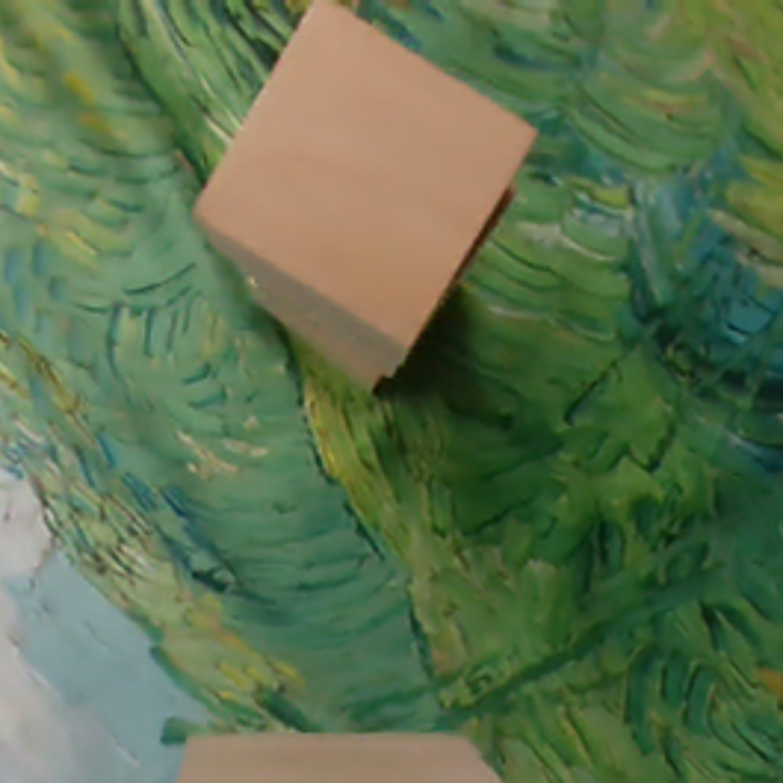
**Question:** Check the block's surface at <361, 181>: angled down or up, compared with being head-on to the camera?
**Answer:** up

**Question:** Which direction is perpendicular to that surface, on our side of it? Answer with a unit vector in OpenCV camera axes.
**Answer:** x=0.02, y=-0.08, z=-1.00

